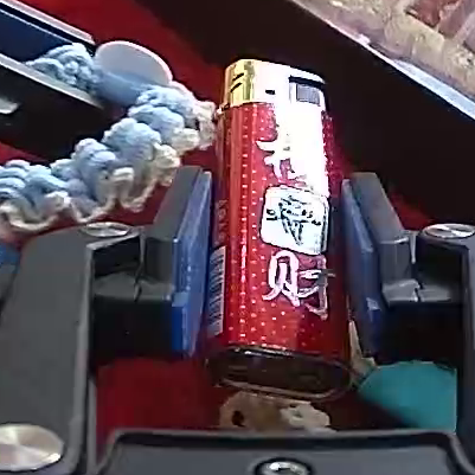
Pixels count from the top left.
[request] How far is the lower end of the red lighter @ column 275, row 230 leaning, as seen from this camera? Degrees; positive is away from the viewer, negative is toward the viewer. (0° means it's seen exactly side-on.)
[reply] -42
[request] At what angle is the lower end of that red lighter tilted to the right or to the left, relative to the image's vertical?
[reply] 0 degrees
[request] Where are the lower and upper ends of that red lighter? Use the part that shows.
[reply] column 274, row 400 and column 275, row 59
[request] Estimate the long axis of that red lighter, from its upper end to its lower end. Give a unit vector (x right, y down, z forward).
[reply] (-0.03, 0.77, -0.64)
